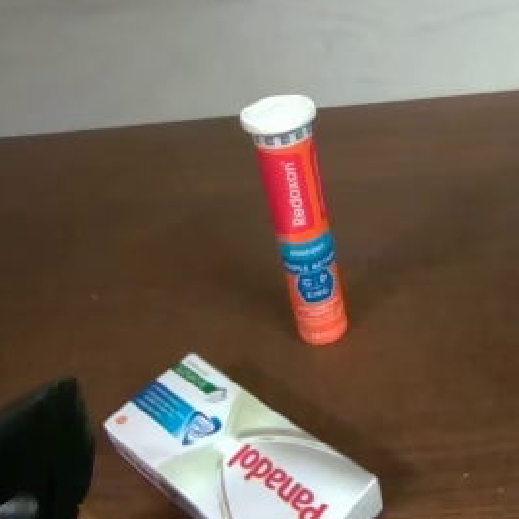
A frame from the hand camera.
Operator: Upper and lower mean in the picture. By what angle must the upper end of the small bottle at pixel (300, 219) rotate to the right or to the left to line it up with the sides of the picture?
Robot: turn it 13° right
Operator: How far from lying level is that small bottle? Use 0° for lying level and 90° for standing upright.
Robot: 87°
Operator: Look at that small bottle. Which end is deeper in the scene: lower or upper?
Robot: lower
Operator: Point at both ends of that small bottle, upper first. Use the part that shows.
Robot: (272, 96) and (328, 343)
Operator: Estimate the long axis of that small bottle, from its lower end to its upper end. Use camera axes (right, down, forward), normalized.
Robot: x=-0.22, y=-0.76, z=-0.62
